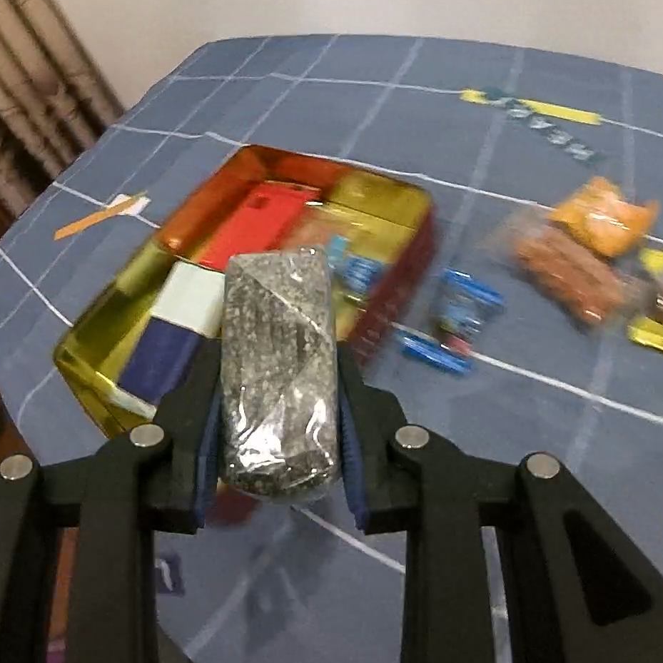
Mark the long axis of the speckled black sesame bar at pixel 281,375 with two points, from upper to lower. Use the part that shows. 276,247 and 285,503
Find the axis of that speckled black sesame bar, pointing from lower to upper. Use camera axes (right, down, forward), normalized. (-0.08, -0.95, 0.30)
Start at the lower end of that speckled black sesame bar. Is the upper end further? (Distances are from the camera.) yes
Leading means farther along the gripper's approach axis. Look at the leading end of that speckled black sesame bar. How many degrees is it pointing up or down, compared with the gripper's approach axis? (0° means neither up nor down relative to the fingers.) up by 45 degrees
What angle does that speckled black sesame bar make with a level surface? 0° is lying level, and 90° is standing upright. 11 degrees
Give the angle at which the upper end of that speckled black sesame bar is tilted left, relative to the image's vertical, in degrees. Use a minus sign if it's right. 2
